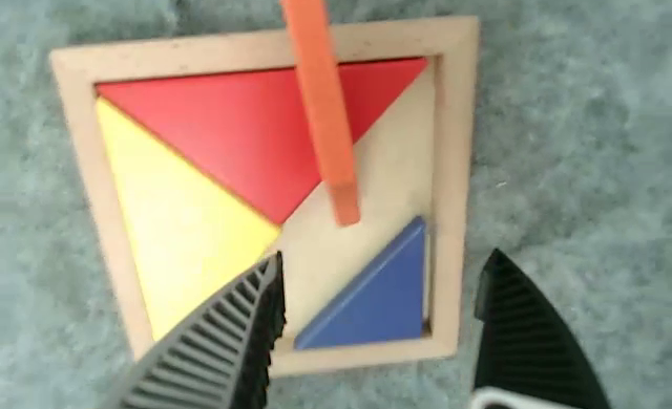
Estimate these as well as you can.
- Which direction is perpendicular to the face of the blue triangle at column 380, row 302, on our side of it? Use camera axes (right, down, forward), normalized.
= (0.12, 0.42, -0.90)
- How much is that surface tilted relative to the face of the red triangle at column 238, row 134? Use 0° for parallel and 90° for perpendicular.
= 4 degrees.
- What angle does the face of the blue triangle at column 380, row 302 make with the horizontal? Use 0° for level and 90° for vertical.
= 4 degrees.
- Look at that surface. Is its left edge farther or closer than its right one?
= Closer.
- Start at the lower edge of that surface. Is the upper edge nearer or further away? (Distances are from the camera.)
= Nearer.
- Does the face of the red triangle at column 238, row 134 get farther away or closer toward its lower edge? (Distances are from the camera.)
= Farther away.
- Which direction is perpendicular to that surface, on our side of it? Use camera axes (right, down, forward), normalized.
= (0.12, 0.35, -0.93)
